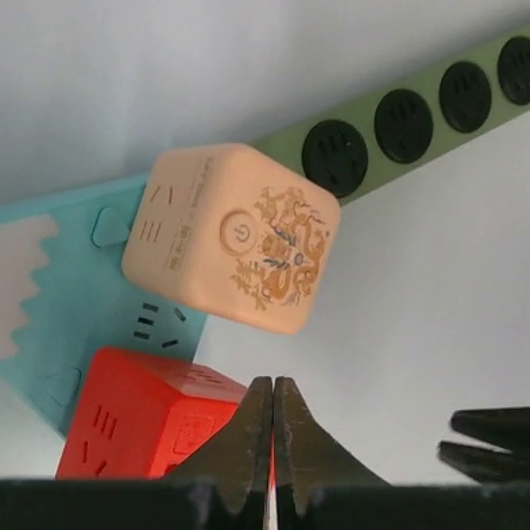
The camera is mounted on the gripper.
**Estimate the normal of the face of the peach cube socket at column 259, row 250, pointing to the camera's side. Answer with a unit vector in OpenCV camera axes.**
[0.59, 0.12, -0.80]

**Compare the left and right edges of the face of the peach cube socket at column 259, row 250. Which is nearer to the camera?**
the left edge

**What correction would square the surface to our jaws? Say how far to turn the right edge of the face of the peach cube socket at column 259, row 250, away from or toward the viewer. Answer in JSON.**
{"turn": "toward", "degrees": 37}

